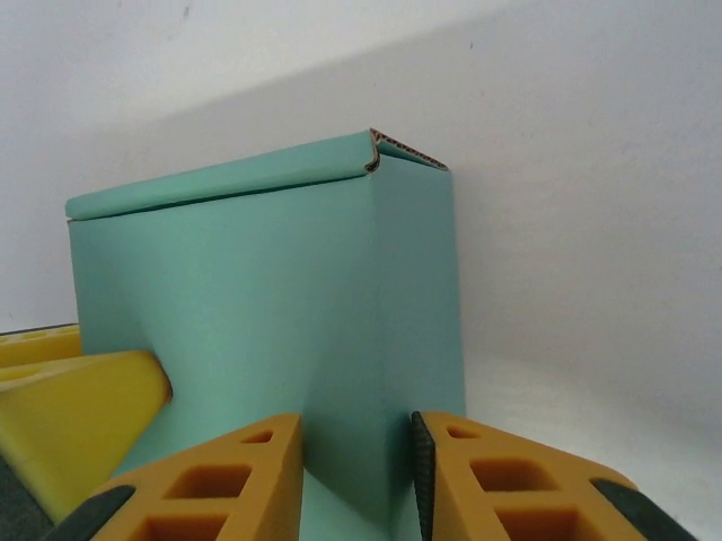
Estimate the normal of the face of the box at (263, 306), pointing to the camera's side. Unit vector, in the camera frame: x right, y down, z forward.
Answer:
[-0.50, 0.09, -0.86]
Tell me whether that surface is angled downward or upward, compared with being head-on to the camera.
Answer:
down
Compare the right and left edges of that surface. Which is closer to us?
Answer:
right
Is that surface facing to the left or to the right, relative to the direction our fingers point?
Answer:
left
